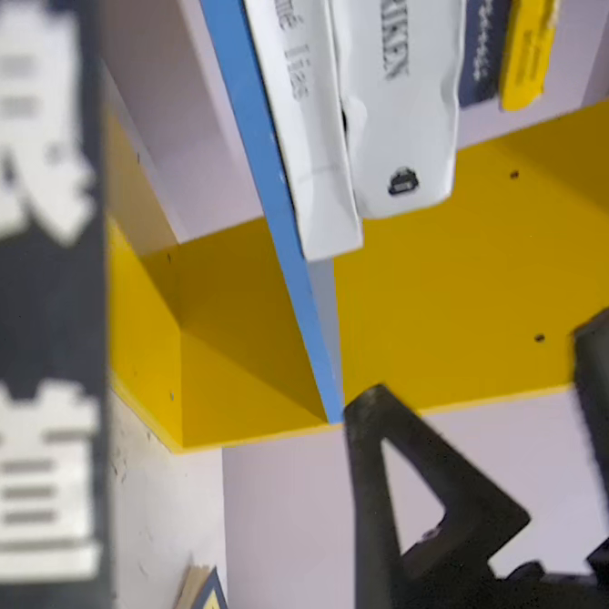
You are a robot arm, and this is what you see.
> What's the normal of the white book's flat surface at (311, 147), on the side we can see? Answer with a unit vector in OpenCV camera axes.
(0.12, 0.84, -0.53)
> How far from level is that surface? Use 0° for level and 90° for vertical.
90°
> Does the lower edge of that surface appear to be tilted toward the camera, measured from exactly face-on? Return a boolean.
False
